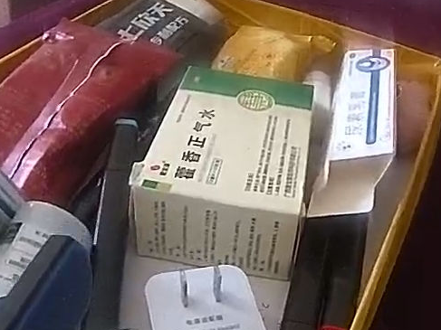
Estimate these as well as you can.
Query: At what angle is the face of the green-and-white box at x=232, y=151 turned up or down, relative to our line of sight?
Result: 50 degrees up.
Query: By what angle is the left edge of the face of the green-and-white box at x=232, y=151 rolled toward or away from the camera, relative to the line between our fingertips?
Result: 7 degrees toward the camera.
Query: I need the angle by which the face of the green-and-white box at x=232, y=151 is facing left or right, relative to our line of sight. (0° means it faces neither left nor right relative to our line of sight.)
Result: 6 degrees right.
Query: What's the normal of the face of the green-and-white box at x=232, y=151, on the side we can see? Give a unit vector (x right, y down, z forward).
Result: [0.06, -0.75, -0.66]
